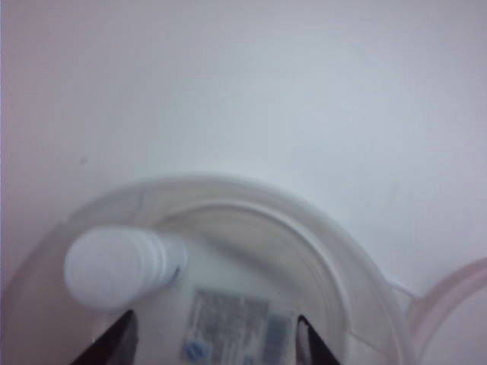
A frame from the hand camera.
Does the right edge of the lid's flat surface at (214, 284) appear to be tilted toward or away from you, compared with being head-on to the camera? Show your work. Normal (right, down, forward): (-0.10, -0.10, -0.99)
Result: toward
